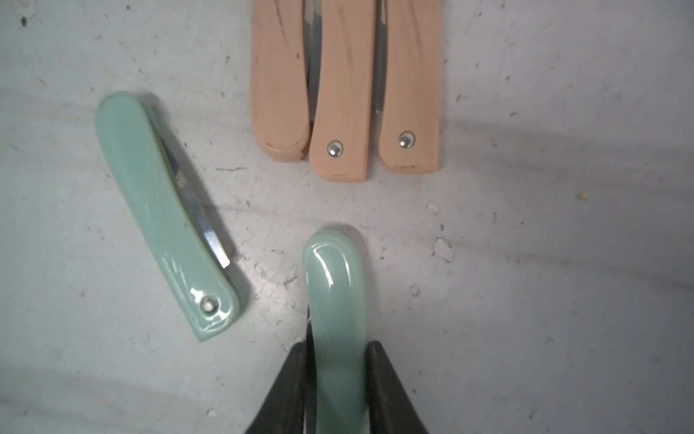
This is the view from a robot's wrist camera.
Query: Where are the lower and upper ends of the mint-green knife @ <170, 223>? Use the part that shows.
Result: <223, 330> and <106, 93>
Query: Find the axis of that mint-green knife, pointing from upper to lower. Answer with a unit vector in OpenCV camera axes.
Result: (0.48, 0.88, 0.00)
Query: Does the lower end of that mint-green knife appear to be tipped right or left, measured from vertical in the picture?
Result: right
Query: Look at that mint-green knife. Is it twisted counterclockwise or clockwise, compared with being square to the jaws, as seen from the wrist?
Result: counterclockwise
